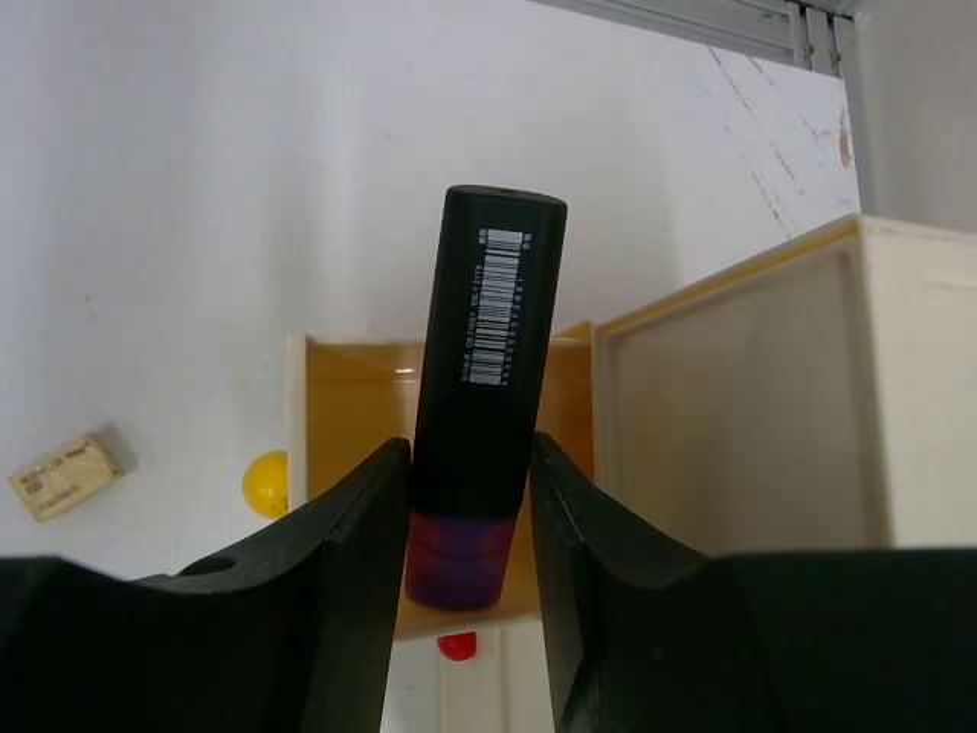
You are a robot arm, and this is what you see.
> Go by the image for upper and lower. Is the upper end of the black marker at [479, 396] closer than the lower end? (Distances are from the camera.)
yes
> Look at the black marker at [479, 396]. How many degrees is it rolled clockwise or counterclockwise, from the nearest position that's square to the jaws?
clockwise by 11 deg
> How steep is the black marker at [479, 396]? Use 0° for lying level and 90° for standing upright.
30 deg
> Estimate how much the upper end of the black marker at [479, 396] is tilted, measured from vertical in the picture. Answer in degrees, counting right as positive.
9
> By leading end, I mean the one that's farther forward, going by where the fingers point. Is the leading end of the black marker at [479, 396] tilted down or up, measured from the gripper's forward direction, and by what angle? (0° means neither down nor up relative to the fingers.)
up by 60 deg
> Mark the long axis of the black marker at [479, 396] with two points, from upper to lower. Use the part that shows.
[513, 190] and [445, 608]
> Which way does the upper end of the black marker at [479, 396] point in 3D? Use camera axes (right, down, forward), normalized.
(0.15, -0.93, -0.34)
